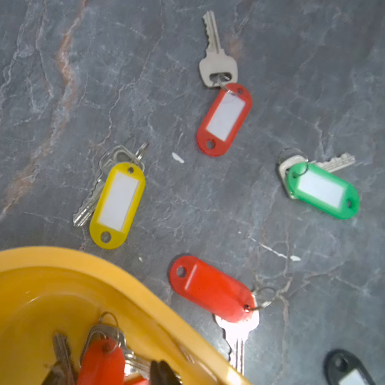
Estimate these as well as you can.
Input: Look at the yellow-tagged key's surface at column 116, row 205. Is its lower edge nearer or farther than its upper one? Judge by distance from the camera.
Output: nearer
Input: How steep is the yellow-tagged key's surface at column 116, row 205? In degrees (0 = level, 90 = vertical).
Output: 4 degrees
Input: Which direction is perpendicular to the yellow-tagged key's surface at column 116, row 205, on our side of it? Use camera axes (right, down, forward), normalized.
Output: [0.37, -0.21, -0.90]
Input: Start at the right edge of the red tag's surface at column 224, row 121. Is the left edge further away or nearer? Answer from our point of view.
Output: nearer
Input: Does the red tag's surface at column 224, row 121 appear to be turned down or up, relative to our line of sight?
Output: up
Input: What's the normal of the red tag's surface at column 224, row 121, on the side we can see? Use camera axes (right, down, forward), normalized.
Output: [0.37, -0.23, -0.90]
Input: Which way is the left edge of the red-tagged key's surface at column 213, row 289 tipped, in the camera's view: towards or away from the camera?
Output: towards the camera
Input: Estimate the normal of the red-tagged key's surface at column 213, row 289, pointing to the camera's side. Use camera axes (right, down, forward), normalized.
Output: [0.29, -0.29, -0.91]
